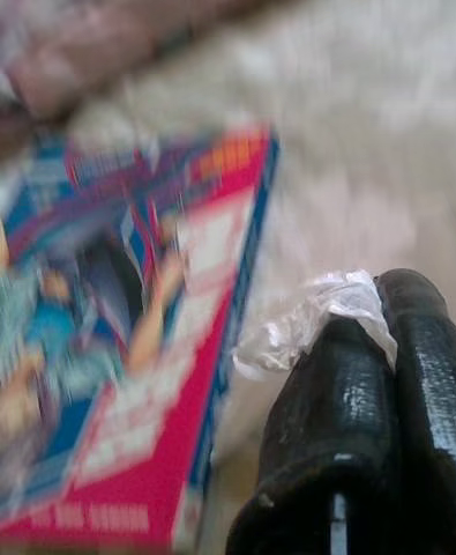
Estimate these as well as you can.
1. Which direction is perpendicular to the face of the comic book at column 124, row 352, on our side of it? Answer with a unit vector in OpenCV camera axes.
x=-0.40, y=-0.51, z=-0.76
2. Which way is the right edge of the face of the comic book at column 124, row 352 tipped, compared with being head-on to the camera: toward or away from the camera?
toward
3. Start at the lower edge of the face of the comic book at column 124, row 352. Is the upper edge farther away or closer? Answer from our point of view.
farther away
